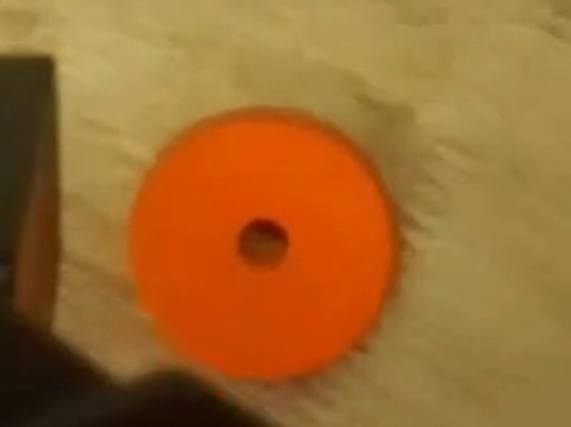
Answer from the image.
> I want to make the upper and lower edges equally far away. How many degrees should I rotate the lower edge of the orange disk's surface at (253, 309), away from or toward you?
Turn it toward me by 15 deg
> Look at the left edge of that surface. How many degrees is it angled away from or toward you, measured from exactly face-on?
Away by 2 deg
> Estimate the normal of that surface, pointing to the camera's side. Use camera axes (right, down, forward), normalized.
[-0.02, 0.21, -0.98]
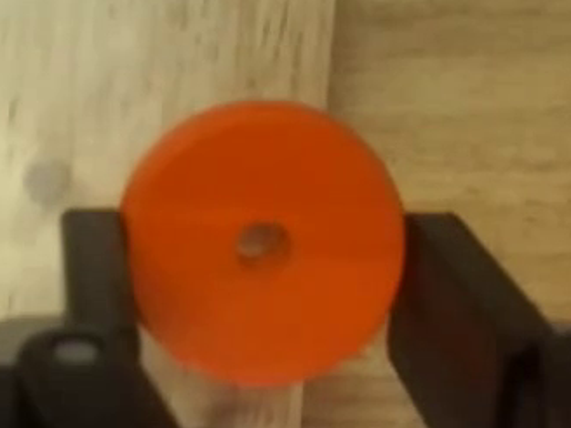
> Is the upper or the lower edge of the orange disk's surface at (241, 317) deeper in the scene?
Lower
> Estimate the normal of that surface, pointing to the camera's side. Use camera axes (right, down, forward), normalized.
[0.16, 0.21, -0.96]
